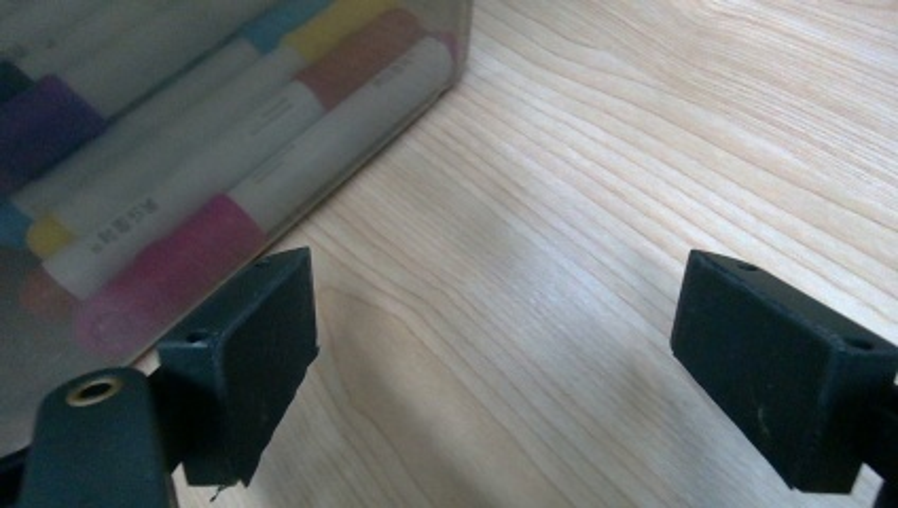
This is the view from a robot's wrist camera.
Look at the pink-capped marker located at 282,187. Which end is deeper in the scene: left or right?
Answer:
Right.
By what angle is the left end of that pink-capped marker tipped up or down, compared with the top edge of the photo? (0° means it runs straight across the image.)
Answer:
39° down.
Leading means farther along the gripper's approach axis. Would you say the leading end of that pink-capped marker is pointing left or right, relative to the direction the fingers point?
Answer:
Right.
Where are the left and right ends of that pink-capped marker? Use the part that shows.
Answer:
86,347 and 450,52
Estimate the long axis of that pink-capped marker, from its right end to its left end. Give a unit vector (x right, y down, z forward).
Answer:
x=-0.66, y=0.68, z=-0.34
